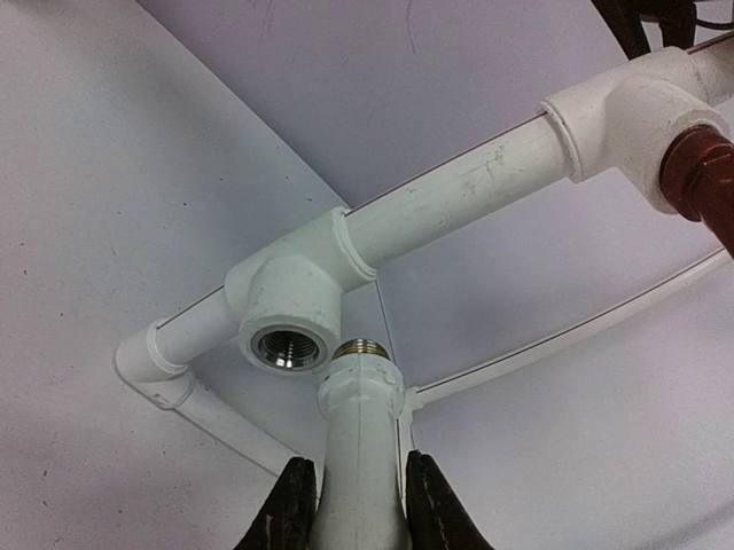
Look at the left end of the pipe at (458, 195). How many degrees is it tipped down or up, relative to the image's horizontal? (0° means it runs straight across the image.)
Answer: down by 26 degrees
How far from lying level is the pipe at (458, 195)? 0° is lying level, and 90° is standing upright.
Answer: 87 degrees
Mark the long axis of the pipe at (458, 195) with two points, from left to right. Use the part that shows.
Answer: (354, 247) and (563, 145)
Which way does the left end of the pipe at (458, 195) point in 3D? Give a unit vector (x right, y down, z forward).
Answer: x=-0.87, y=0.41, z=0.28
